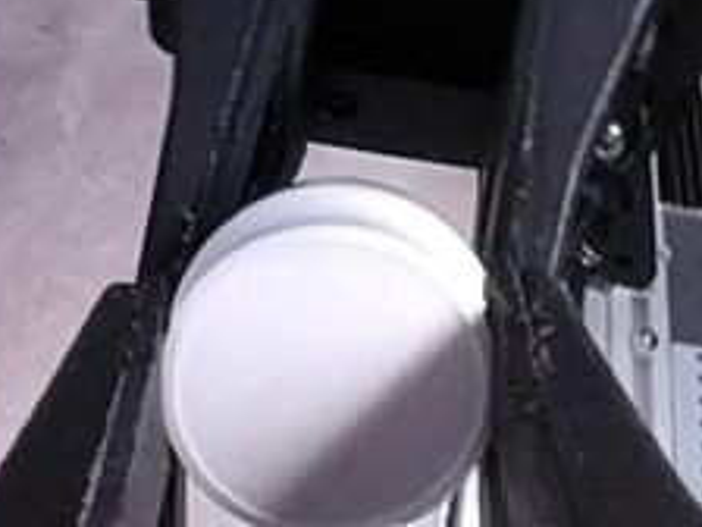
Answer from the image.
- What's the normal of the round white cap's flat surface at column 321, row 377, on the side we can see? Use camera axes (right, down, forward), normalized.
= x=0.10, y=0.11, z=-0.99
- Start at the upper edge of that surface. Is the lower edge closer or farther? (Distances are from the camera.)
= Farther.
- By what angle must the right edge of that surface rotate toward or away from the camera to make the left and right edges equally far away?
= Turn it toward the camera by 4 degrees.
